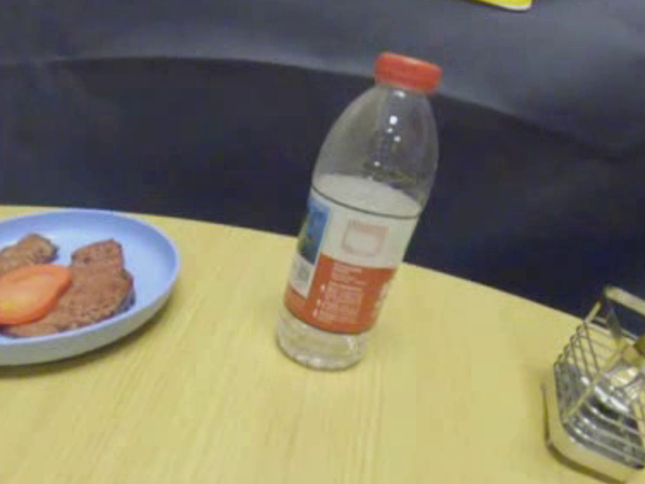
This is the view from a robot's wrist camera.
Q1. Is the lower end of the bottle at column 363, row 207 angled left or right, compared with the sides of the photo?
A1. Left

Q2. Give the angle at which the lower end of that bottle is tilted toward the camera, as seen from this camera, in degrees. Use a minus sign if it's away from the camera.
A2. -15

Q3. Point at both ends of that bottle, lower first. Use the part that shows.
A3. column 312, row 366 and column 409, row 57

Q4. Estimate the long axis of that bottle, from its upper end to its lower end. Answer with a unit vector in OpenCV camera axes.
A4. (-0.23, 0.92, 0.31)

